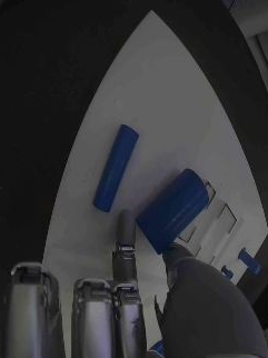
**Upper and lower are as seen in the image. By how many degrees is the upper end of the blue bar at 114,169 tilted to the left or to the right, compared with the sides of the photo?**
20 degrees right.

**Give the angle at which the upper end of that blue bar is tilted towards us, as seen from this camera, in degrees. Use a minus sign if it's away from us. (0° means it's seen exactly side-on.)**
4

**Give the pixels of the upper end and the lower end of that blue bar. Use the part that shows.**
130,128 and 101,210

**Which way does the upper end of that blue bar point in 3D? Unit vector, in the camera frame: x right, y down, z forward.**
x=0.43, y=-0.90, z=-0.05

